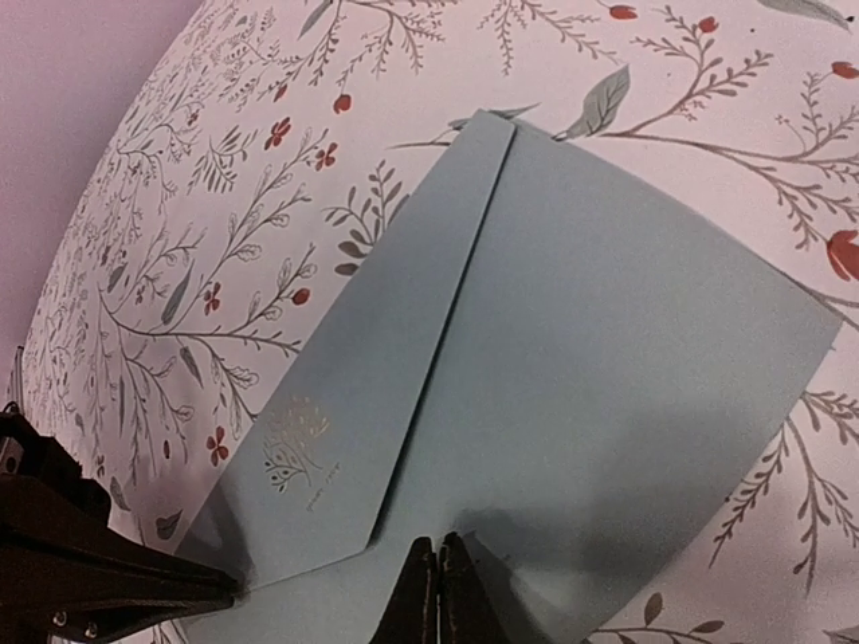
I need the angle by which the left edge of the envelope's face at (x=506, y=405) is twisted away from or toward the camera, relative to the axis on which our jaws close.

away by 29°

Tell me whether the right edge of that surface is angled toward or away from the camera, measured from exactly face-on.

toward

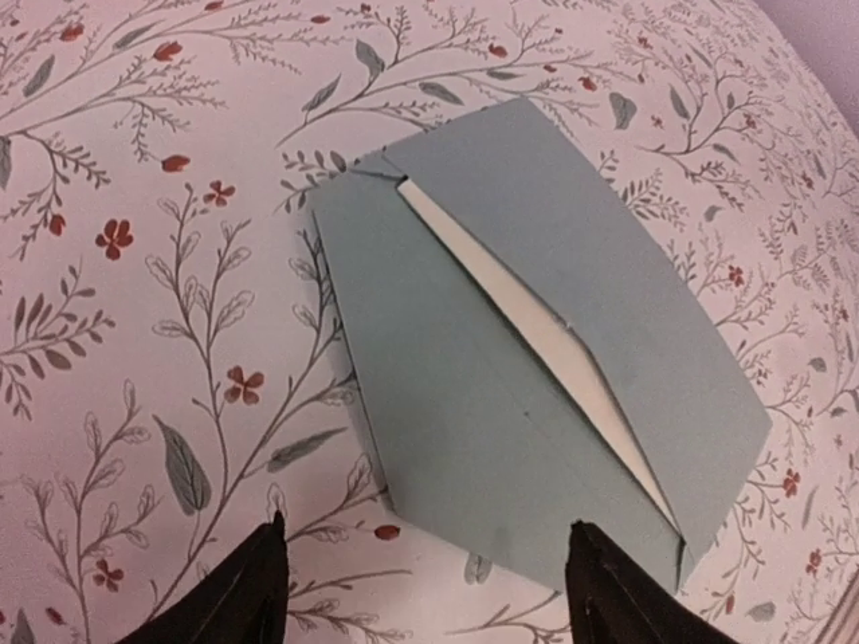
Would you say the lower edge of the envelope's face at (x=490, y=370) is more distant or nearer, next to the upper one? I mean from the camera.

nearer

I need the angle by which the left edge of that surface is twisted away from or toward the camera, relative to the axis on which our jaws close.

toward by 14°

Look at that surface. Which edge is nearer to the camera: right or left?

left

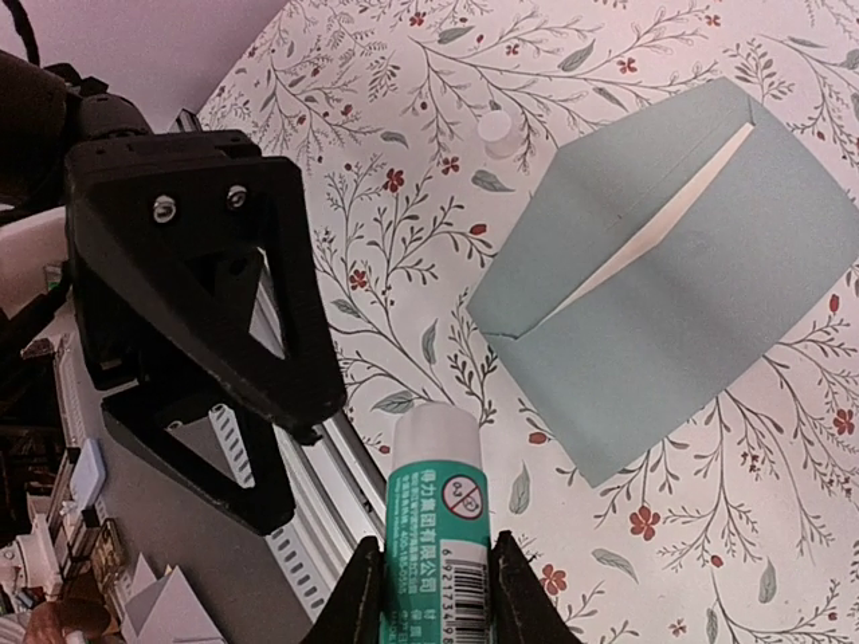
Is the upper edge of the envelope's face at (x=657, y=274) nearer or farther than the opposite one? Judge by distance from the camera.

farther

